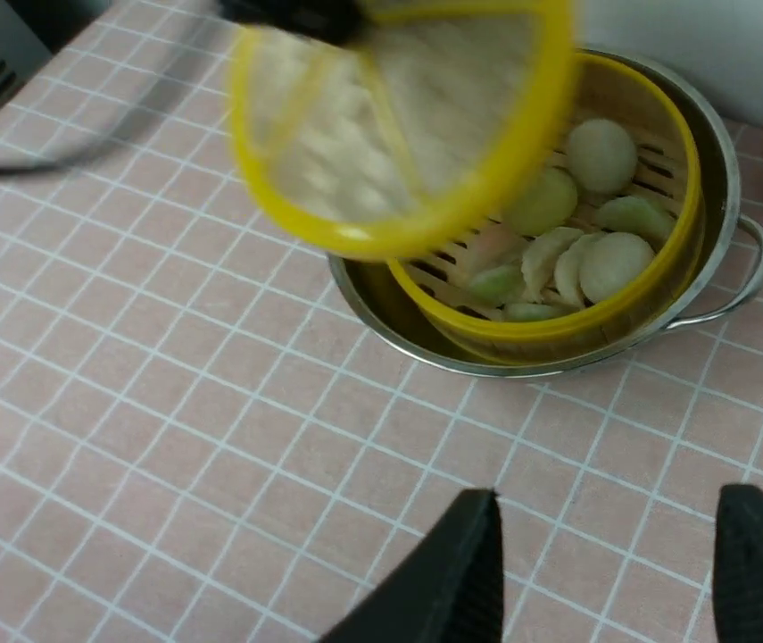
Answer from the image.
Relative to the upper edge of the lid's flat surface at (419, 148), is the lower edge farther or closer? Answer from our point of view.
Closer
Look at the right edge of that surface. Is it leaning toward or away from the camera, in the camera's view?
Toward the camera
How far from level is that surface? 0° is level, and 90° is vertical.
23°
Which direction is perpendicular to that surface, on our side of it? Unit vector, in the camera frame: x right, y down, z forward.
x=-0.57, y=-0.18, z=-0.80
